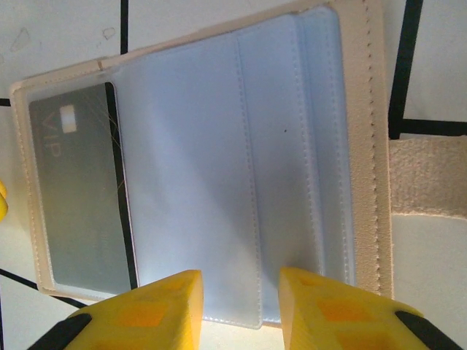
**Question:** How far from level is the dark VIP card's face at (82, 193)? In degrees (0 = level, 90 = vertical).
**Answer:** 2 degrees.

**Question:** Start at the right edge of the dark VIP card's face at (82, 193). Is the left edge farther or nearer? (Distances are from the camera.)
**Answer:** Farther.

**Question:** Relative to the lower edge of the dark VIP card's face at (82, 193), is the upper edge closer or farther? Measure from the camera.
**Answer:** Closer.

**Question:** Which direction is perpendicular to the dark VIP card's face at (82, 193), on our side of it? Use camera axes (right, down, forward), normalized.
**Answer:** (-0.43, 0.13, -0.89)

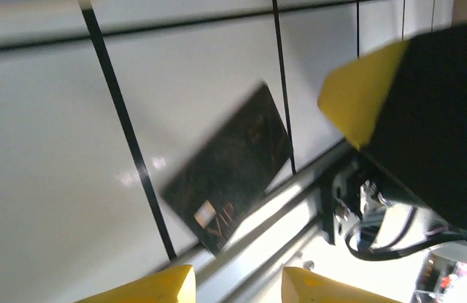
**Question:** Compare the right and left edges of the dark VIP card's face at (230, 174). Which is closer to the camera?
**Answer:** Left.

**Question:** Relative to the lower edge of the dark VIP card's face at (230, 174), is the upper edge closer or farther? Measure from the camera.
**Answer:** Closer.

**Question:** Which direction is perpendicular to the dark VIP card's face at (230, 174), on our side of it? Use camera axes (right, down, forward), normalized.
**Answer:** (0.69, 0.12, -0.72)

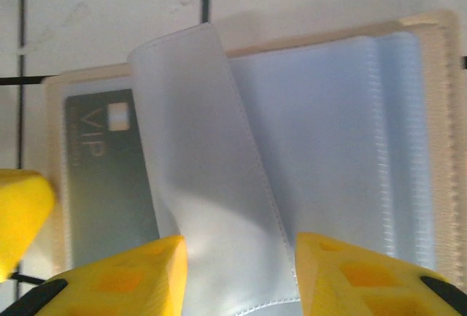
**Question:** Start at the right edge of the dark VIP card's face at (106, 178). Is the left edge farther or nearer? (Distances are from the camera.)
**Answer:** Farther.

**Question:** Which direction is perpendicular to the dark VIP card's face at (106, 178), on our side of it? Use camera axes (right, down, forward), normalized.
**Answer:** (-0.31, 0.11, -0.94)

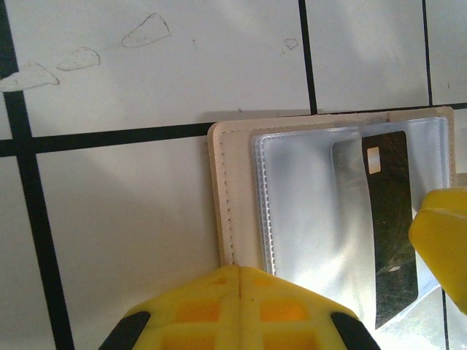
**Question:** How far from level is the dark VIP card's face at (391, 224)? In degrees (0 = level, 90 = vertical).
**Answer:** 1 degree.

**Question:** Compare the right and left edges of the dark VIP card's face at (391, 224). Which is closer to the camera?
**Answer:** Left.

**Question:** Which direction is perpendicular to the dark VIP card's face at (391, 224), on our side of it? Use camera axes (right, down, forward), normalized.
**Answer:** (0.51, 0.02, -0.86)

